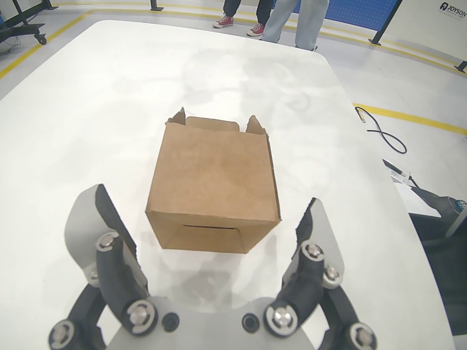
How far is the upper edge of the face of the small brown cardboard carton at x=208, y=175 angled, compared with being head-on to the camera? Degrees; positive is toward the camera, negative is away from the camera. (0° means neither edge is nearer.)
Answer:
-35
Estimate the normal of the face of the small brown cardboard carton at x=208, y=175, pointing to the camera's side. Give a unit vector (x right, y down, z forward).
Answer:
[0.17, -0.58, -0.80]
